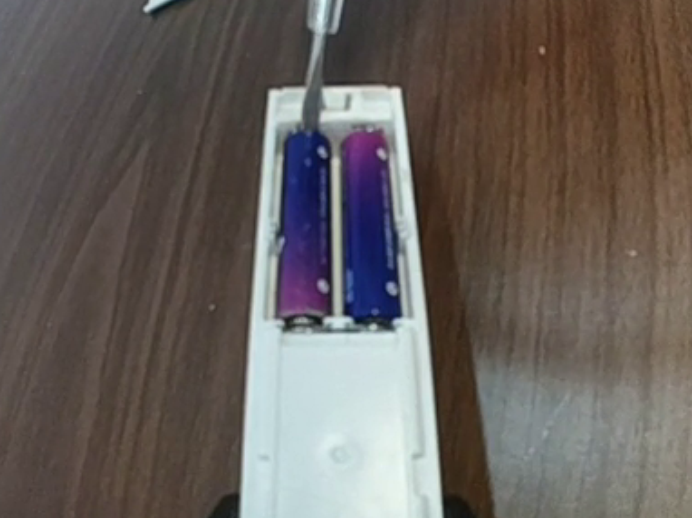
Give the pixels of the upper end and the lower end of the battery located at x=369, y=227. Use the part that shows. x=362, y=130 and x=376, y=324
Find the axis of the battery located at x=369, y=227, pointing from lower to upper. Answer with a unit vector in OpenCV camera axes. (-0.03, -0.83, 0.55)
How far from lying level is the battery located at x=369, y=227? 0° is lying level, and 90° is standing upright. 5°
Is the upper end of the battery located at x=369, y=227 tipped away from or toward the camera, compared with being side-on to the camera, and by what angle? 38° away
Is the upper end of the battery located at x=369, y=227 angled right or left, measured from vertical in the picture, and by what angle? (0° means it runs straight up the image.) 4° left
